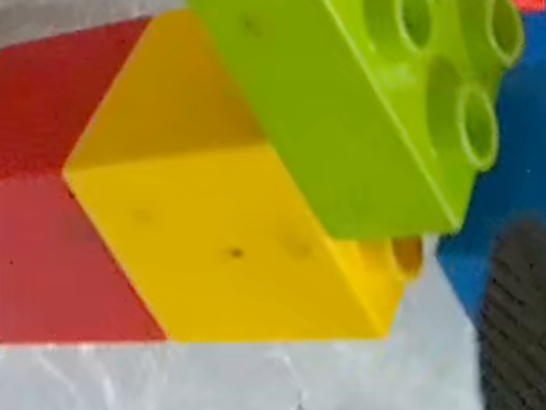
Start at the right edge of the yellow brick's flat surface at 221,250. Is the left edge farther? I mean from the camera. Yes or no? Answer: yes
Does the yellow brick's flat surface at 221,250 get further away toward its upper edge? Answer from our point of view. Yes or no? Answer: no
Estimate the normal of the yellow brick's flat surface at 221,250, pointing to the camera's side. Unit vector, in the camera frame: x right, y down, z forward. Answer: [-0.39, 0.70, -0.60]
